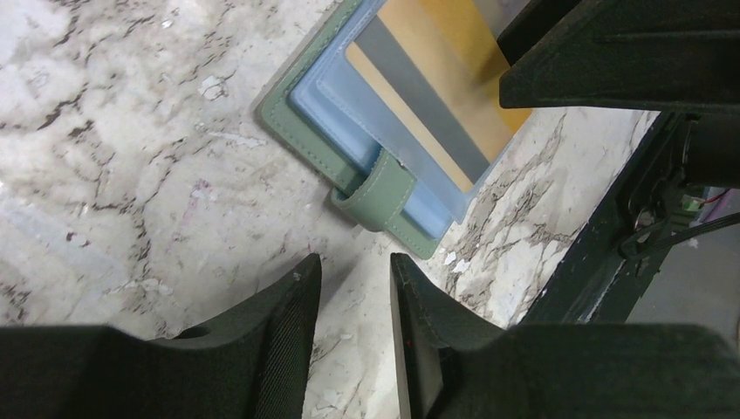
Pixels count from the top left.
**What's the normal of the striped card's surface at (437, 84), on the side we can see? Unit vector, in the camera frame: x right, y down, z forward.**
(0.47, 0.23, -0.85)

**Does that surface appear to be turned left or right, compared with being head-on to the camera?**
right

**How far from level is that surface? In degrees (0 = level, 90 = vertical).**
5°

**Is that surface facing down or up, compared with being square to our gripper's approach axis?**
up

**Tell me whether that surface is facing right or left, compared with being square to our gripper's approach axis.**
right

